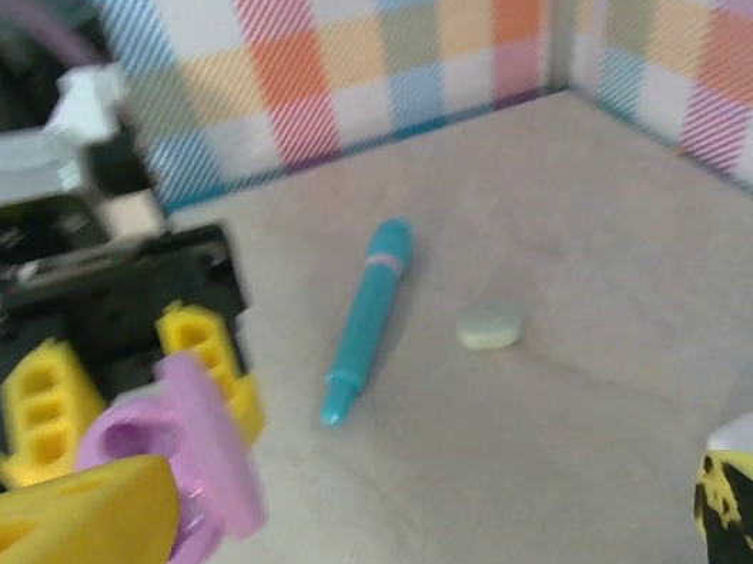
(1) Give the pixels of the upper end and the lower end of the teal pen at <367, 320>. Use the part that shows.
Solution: <400, 219> and <332, 425>
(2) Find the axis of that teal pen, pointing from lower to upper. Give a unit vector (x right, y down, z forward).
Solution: (0.25, -0.73, 0.63)
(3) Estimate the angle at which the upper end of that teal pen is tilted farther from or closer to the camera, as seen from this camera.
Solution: 37 deg farther
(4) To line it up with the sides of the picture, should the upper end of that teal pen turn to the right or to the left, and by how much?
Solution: Turn it 18 deg left
